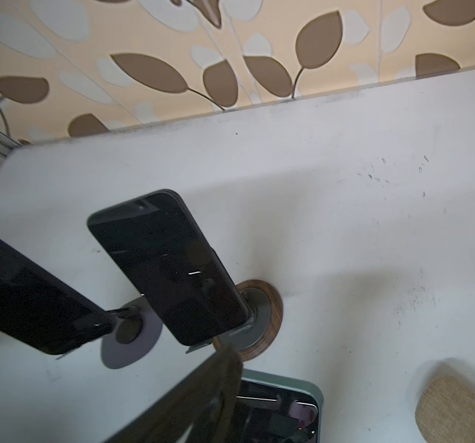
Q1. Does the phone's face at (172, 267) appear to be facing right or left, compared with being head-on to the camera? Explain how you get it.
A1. Normal (right, down, forward): [-0.20, 0.36, -0.91]
Result: left

